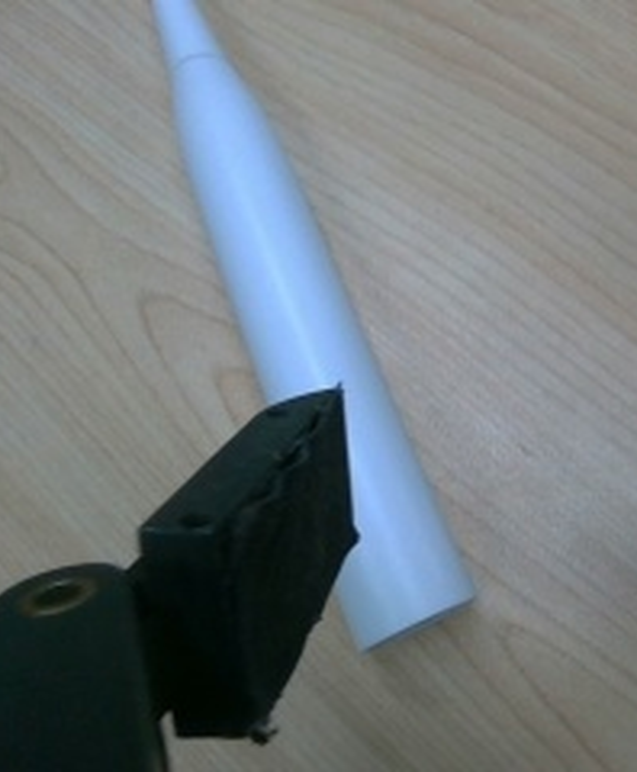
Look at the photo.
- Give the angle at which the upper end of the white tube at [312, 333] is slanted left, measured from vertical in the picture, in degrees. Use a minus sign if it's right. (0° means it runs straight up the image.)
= 25
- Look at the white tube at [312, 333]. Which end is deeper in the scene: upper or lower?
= The upper end.
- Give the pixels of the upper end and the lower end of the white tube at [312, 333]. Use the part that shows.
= [157, 1] and [444, 613]
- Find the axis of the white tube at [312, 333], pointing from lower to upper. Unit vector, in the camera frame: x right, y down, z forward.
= x=-0.37, y=-0.83, z=0.41
